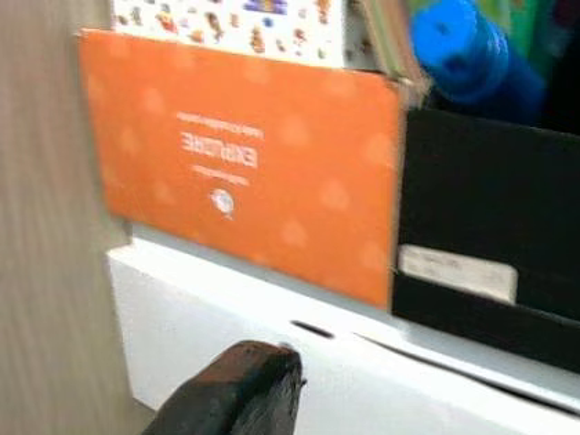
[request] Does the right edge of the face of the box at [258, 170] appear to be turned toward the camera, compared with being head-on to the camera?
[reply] yes
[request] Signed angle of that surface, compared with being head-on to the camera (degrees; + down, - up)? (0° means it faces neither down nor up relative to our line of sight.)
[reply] 11
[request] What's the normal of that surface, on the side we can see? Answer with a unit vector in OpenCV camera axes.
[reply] x=-0.66, y=0.19, z=-0.73
